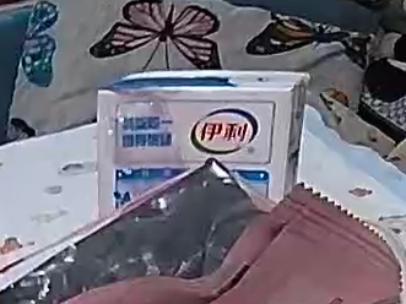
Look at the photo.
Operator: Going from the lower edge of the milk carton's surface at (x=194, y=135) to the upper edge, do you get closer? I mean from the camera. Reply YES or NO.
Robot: YES
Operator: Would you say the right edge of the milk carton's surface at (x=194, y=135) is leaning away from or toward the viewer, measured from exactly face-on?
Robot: toward the viewer
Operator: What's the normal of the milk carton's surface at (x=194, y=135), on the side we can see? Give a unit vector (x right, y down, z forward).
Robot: (-0.25, 0.20, -0.95)
